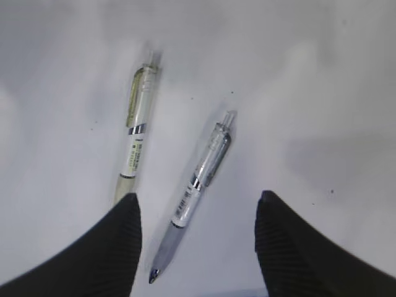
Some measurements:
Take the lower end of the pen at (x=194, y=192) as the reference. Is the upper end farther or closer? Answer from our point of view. Closer
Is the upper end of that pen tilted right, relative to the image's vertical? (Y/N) Y
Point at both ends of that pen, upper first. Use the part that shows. (x=233, y=110) and (x=150, y=283)
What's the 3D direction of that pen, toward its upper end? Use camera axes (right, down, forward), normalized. (0.42, -0.89, -0.20)
